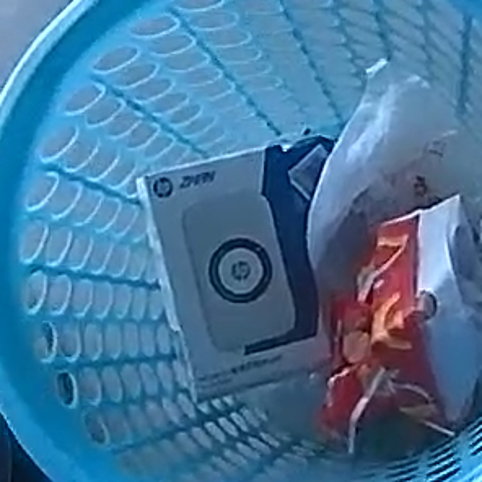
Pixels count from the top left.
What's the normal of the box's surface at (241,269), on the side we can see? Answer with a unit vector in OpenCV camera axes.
[0.20, -0.02, -0.98]
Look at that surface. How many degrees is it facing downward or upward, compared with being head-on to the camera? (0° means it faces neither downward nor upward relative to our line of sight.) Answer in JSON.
{"direction": "none", "degrees": 0}
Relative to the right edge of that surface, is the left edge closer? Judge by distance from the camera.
yes
